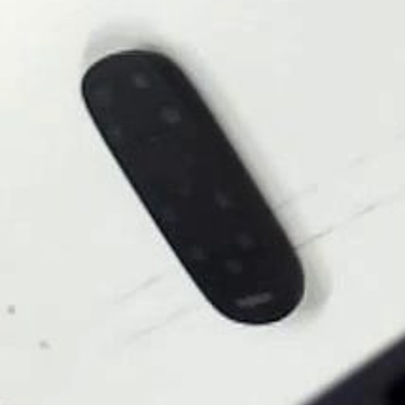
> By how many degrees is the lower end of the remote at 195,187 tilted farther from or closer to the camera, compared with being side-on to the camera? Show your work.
Ends: lower 278,321; upper 112,52
Axis, upper to lower (right, down, forward): x=0.51, y=0.83, z=0.24
Result: Farther by 14 degrees
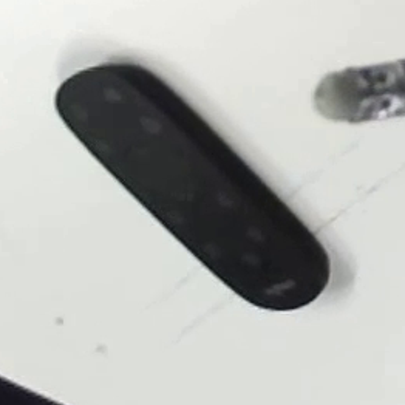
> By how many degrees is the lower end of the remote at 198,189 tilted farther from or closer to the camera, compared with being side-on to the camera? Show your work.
Ends: lower 308,301; upper 80,71
Axis, upper to lower (right, down, forward): x=0.64, y=0.75, z=0.18
Result: Farther by 10 degrees
